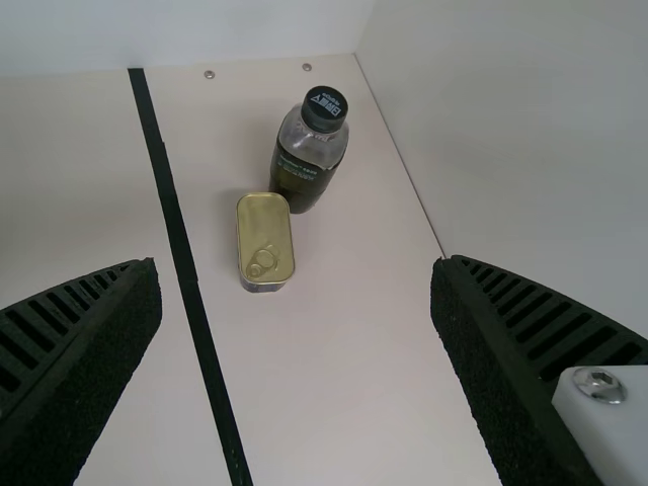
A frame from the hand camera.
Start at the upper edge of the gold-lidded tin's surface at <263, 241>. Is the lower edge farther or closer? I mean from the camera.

Closer.

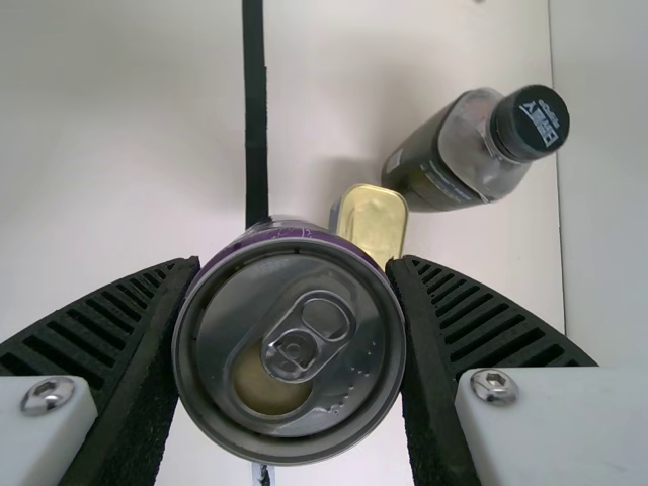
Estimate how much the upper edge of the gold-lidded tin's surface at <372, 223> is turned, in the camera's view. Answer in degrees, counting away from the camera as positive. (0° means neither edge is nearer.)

4

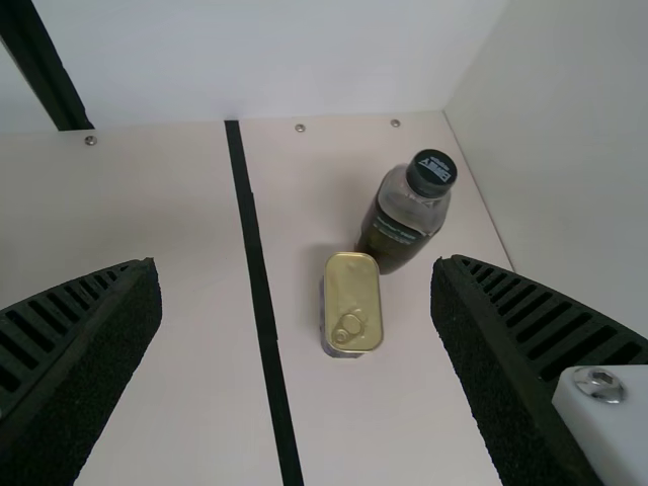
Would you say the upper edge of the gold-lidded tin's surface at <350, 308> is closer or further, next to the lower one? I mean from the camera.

Further.

